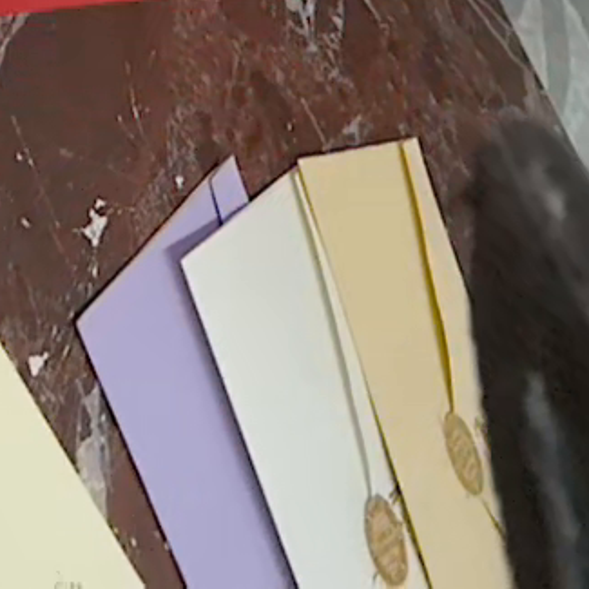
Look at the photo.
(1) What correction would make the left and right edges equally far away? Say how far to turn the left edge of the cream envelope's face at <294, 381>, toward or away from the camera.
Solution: turn it away from the camera by 54°
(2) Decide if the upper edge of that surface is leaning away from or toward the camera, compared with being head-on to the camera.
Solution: away
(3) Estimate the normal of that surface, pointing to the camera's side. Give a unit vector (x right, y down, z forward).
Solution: [0.79, -0.25, -0.56]
